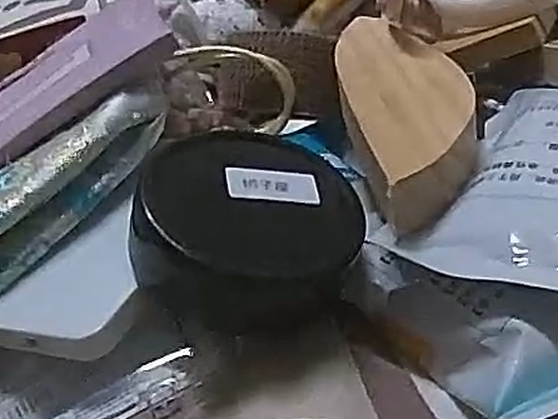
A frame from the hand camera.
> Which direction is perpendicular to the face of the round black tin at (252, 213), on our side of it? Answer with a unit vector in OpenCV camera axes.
x=0.23, y=-0.72, z=-0.65
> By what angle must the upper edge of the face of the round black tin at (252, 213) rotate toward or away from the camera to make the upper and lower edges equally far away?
Turn it toward the camera by 47°.
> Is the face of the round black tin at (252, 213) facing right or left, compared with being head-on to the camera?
Right.
